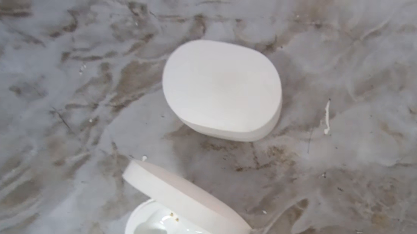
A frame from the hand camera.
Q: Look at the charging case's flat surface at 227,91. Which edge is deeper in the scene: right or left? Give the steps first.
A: Normal (right, down, forward): [-0.26, -0.31, -0.91]
Result: Left
